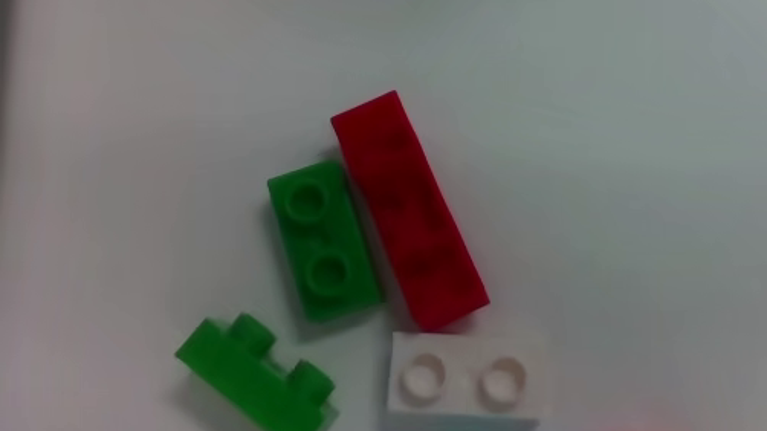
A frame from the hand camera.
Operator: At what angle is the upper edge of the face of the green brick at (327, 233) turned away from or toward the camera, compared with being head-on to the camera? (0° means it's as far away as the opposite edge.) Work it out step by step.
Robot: Normal (right, down, forward): x=-0.19, y=-0.12, z=-0.98
Result: 6° away
